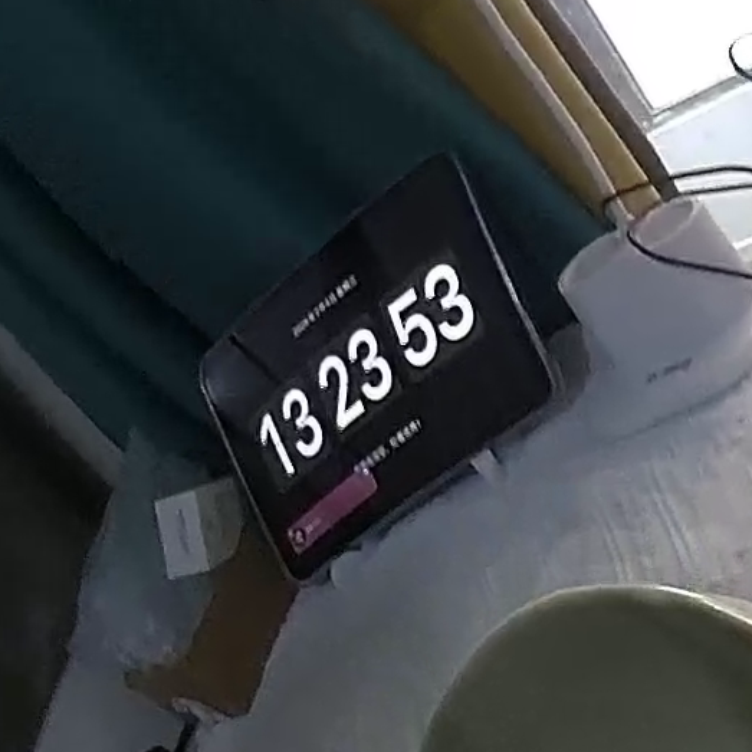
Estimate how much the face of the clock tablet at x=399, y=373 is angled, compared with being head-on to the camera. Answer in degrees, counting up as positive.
-7
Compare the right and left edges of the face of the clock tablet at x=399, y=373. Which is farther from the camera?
Left.
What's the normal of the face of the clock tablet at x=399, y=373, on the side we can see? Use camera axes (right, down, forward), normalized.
[-0.56, 0.11, -0.82]
